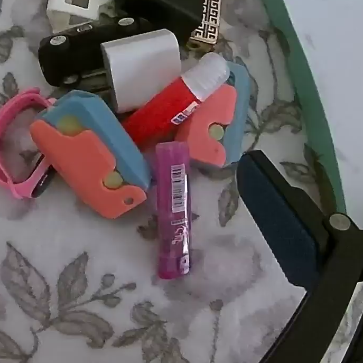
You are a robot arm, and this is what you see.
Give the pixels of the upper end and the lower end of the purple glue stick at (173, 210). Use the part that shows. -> (171, 141) and (173, 279)
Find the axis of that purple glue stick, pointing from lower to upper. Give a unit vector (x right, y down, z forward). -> x=-0.05, y=-0.98, z=-0.21
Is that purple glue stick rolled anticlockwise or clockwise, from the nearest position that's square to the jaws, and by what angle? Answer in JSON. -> {"direction": "anticlockwise", "degrees": 4}
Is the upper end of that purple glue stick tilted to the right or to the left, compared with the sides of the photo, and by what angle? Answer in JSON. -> {"direction": "left", "degrees": 1}
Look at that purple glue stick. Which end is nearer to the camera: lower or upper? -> Upper.
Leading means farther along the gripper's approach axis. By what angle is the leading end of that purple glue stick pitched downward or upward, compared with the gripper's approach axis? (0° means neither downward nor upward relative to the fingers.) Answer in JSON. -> {"direction": "up", "degrees": 64}
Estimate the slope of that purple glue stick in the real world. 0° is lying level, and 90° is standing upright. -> 17°.
